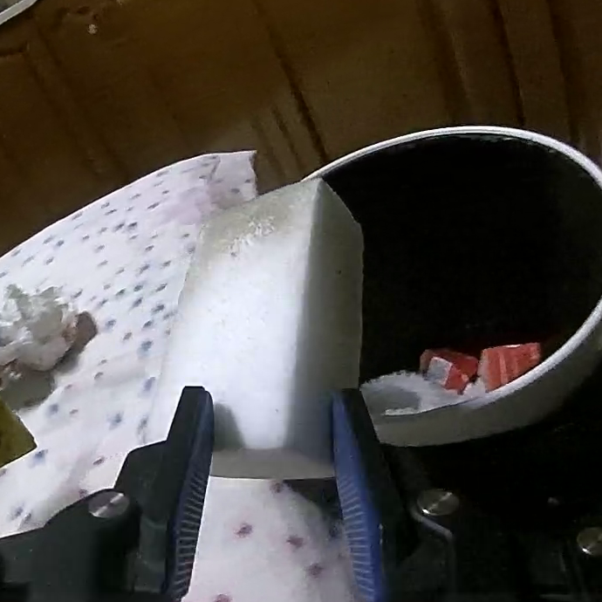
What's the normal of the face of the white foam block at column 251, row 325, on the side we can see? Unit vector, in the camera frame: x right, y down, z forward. (-0.46, -0.51, -0.72)
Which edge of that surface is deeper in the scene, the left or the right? left
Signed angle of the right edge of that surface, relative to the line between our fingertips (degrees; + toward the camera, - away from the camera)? 31
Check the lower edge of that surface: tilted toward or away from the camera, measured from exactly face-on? toward
